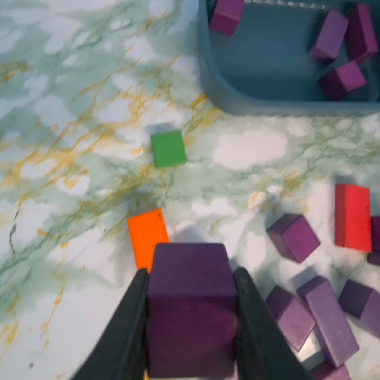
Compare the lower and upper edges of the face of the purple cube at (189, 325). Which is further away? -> The lower edge.
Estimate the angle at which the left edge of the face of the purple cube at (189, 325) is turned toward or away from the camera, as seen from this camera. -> Toward the camera by 5 degrees.
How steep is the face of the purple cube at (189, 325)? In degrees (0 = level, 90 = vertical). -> 27 degrees.
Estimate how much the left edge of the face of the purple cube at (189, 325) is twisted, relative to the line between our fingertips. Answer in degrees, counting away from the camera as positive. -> -3
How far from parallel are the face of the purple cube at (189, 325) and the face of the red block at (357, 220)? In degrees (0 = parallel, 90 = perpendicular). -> 27 degrees.
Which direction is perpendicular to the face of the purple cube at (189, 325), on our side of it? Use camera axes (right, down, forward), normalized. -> x=0.06, y=0.39, z=-0.92
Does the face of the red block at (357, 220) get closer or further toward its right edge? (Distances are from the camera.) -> Further.
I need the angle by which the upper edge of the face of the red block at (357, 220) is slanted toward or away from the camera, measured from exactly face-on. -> Away from the camera by 1 degree.
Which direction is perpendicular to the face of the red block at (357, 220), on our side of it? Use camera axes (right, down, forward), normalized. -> x=0.15, y=-0.06, z=-0.99
